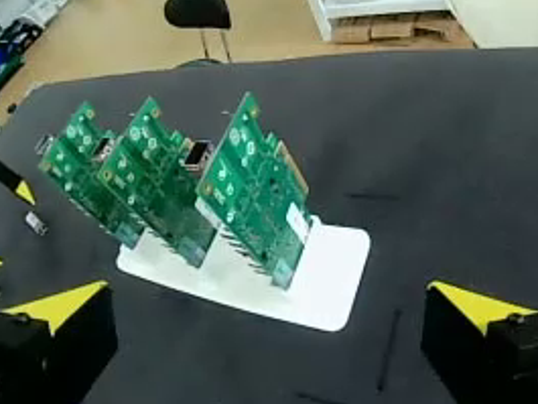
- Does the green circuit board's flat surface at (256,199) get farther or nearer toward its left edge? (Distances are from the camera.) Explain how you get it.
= Normal (right, down, forward): [0.85, 0.14, -0.52]
Result: nearer
